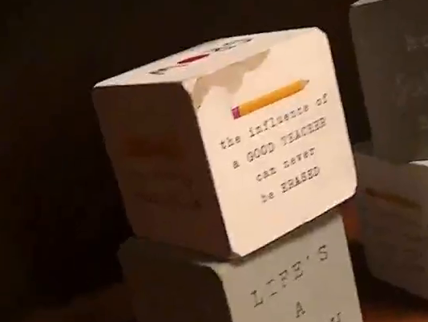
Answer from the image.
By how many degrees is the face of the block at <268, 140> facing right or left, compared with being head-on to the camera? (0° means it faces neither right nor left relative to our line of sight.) right by 41°
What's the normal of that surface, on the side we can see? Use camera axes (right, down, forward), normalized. x=0.61, y=0.05, z=-0.79
